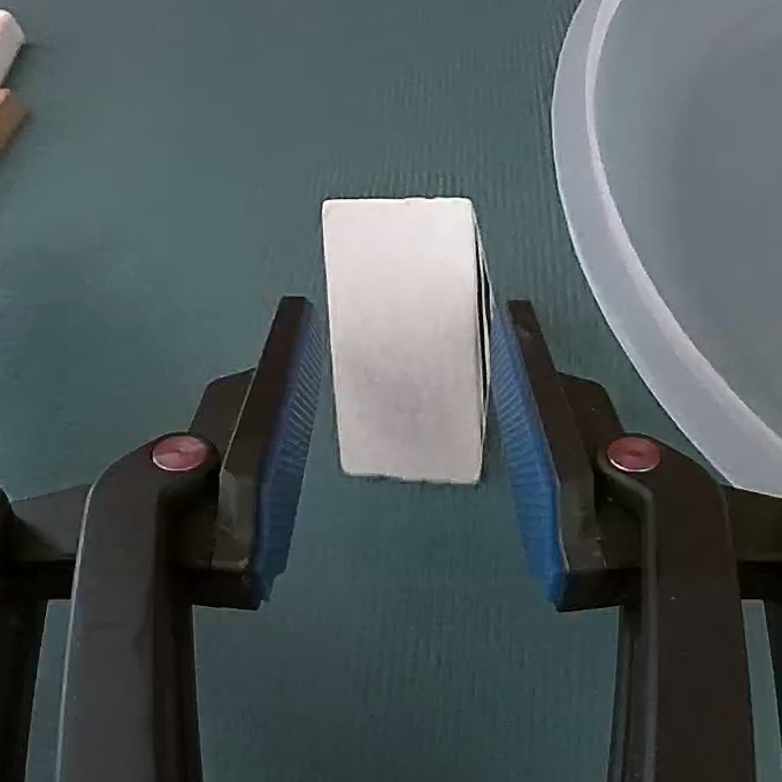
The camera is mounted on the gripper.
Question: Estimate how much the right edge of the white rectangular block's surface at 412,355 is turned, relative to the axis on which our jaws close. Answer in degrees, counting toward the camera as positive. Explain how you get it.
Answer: Normal (right, down, forward): [-0.23, 0.32, -0.92]
Line between the fingertips: [1.00, 0.00, -0.01]
Result: 13

